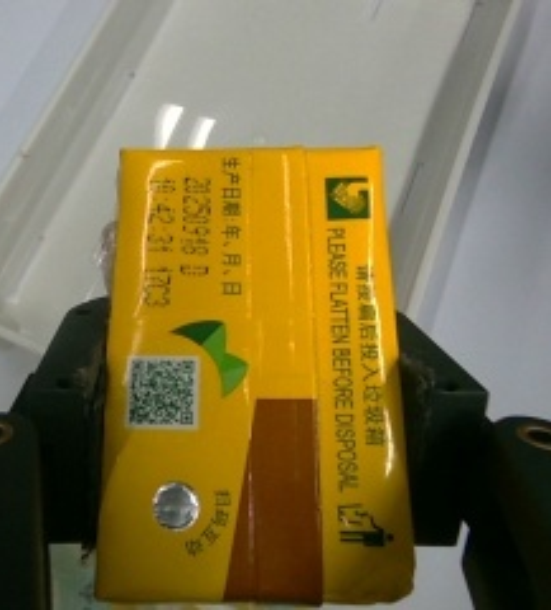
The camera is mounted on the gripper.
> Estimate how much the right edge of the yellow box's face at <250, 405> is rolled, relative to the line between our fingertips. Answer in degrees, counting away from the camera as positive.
-3
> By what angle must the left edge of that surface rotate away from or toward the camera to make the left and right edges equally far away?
turn it 4 deg away from the camera
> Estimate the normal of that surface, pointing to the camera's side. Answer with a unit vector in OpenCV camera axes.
(0.12, -0.28, -0.95)
